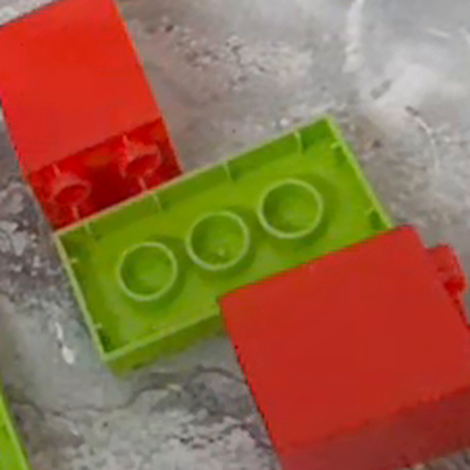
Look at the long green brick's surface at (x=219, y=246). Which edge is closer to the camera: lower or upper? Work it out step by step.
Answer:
Normal (right, down, forward): x=-0.12, y=-0.41, z=-0.90
Result: the lower edge
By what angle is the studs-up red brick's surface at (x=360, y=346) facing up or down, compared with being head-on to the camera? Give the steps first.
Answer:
Normal (right, down, forward): x=-0.13, y=-0.41, z=-0.90
Result: up by 21 degrees
